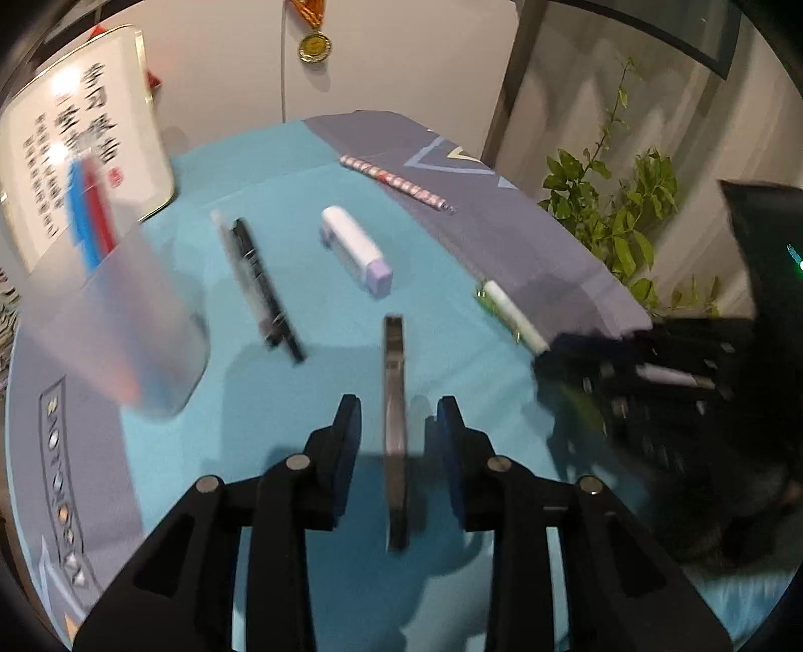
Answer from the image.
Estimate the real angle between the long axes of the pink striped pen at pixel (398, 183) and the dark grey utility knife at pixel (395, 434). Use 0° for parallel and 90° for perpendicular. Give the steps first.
Ends: right (454, 213); left (340, 157)
Axis, left to right (right, down, forward): x=0.80, y=0.56, z=-0.21
Other ends: upper (392, 315); lower (399, 551)
Other axis, lower to upper: x=-0.03, y=-0.82, z=0.57
Result: 53°.

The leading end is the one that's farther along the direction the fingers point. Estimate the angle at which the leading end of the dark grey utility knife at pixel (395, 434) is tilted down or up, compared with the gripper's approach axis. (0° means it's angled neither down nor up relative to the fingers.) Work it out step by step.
Ends: upper (392, 315); lower (399, 551)
Axis, lower to upper (right, down, forward): x=-0.03, y=-0.82, z=0.57
Fingers: x=-0.01, y=-0.26, z=0.97
Result: 40° up.

